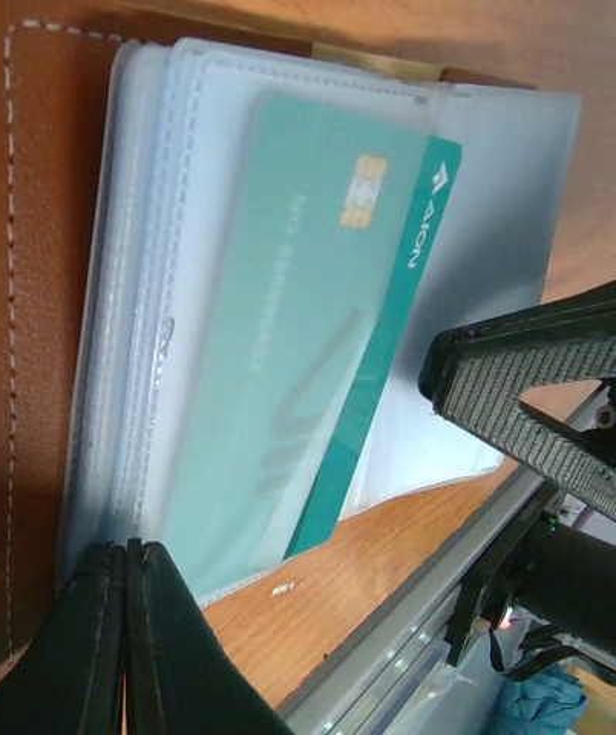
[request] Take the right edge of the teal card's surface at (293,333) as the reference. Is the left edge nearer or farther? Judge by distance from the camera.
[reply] nearer
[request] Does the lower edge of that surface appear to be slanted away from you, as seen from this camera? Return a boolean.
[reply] true
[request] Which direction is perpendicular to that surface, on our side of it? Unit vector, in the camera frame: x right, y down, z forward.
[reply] [0.76, 0.38, -0.52]
